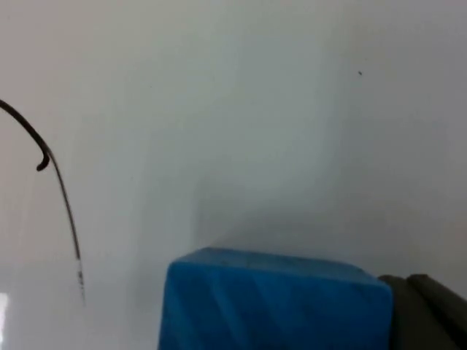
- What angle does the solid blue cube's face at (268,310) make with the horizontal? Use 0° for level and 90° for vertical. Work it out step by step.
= Normal (right, down, forward): x=-0.16, y=-0.17, z=-0.97
Up: x=-0.11, y=-0.10, z=-0.99
Result: 5°.
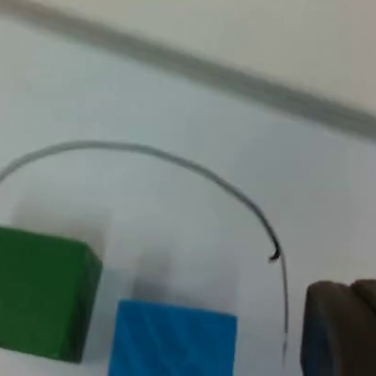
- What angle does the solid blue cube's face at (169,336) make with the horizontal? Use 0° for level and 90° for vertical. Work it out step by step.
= Normal (right, down, forward): x=0.02, y=-0.33, z=-0.95
Up: x=0.02, y=-0.29, z=-0.96
Result: 2°.
